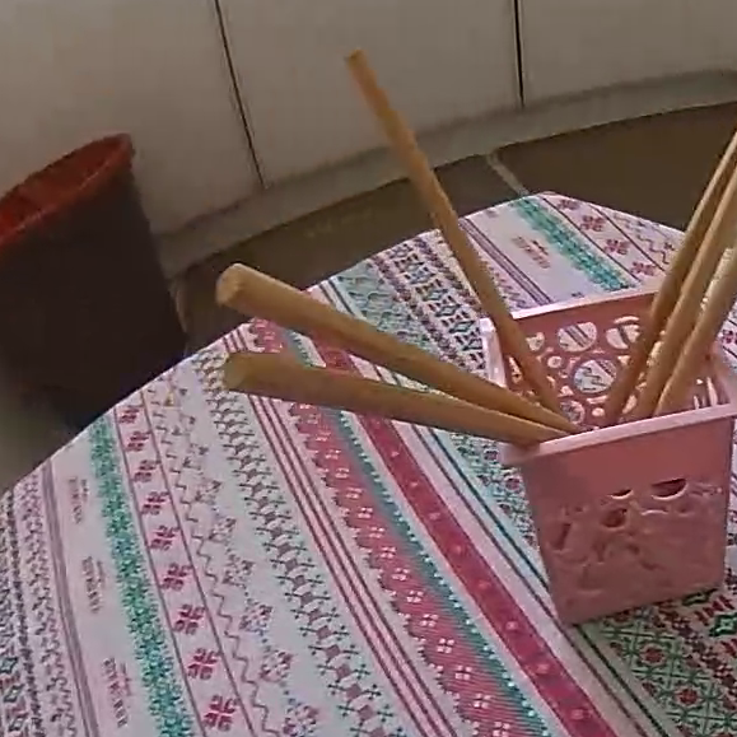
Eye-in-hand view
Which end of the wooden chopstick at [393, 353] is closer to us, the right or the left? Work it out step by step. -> Ends: right [570, 431]; left [218, 280]
Axis, left to right (right, down, forward): [0.67, 0.27, 0.70]
Result: left
